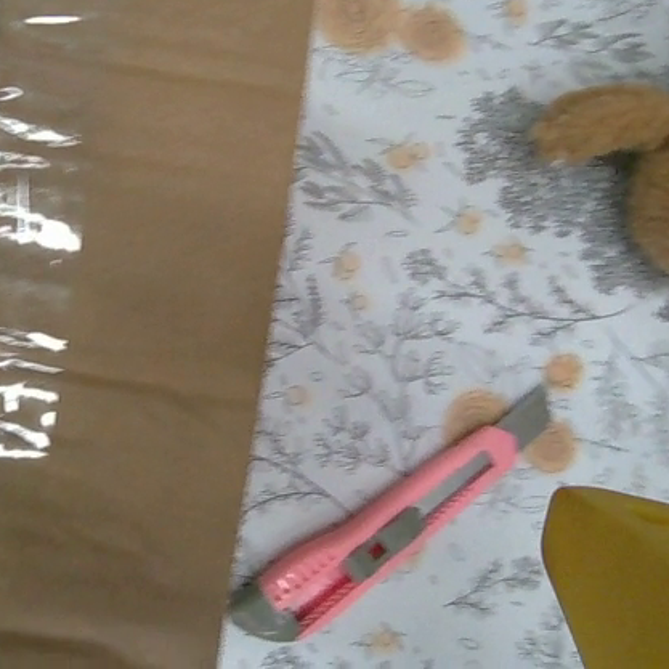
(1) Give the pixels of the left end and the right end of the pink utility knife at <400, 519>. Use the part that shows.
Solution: <241, 639> and <557, 399>
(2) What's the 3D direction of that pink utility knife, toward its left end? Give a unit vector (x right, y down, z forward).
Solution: (-0.79, 0.53, -0.30)
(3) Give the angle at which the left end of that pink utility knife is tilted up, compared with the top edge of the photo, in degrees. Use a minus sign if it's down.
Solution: -37
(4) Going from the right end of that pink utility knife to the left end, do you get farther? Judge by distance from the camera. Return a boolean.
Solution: false
